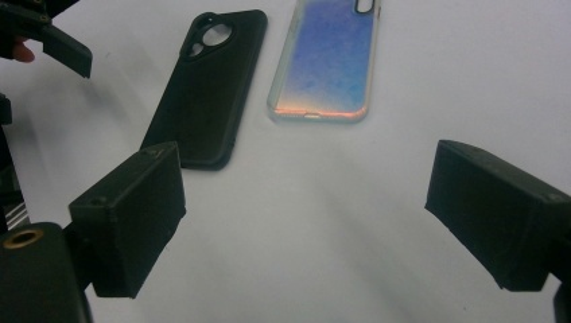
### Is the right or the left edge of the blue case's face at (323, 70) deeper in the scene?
The left edge

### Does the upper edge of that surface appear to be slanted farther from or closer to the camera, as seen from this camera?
Farther from the camera

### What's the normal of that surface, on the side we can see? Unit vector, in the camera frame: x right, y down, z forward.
x=-0.25, y=-0.45, z=-0.86

